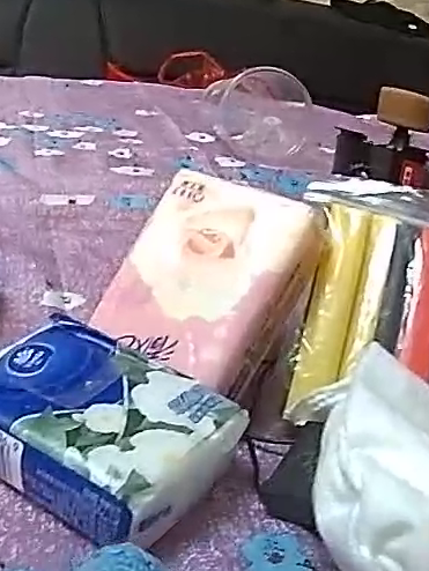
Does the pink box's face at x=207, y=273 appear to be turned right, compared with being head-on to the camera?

No

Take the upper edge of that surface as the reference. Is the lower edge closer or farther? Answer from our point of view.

Closer

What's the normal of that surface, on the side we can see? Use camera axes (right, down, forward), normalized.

x=-0.34, y=-0.42, z=-0.84

